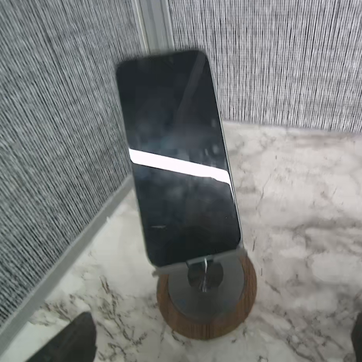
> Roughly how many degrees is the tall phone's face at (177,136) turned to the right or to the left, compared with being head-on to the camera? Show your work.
Normal (right, down, forward): x=-0.01, y=0.07, z=-1.00
Result: left by 2°
